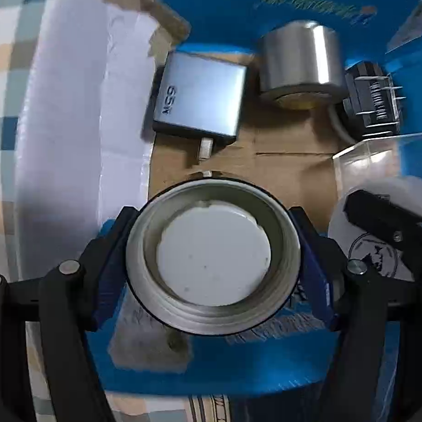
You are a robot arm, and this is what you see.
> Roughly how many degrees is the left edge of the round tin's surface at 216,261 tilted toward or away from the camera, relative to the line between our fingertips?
toward the camera by 3°
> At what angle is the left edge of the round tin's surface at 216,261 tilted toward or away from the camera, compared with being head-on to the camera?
toward the camera by 5°
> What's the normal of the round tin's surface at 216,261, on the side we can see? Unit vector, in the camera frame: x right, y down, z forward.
x=0.07, y=-0.09, z=-0.99
